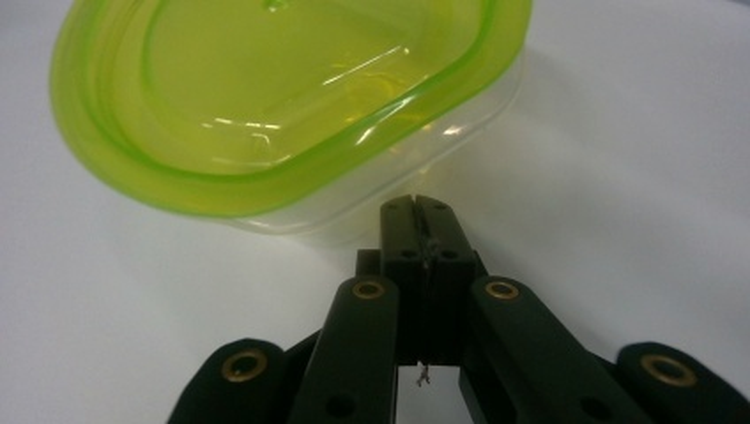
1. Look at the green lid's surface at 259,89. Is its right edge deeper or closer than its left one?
closer
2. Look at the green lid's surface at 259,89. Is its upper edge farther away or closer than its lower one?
farther away
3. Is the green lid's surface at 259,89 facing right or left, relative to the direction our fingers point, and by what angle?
left by 14 degrees
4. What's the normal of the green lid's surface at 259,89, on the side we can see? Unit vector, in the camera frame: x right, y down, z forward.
x=-0.17, y=-0.41, z=-0.89
